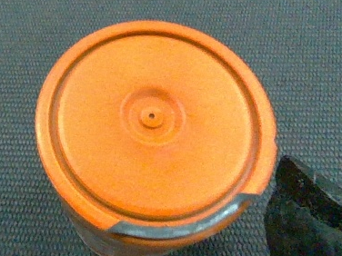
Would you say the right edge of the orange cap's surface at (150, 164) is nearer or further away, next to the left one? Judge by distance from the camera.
Further away
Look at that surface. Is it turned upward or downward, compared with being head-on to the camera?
Up
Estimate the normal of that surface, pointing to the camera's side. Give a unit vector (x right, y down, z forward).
[0.20, -0.32, -0.93]
